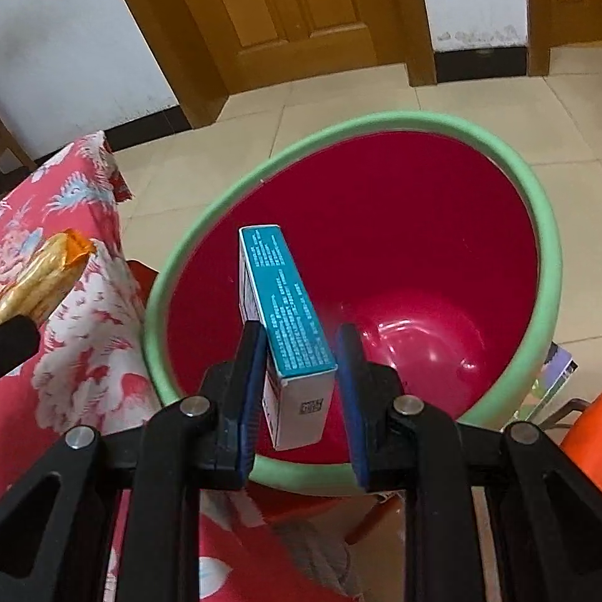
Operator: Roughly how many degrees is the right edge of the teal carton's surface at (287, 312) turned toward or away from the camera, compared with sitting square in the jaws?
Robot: 2° away from the camera
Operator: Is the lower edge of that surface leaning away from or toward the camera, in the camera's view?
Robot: Toward the camera
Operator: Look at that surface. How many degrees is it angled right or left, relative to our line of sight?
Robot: 2° right
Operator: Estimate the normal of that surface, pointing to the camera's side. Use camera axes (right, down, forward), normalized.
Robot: [0.04, -0.71, -0.71]
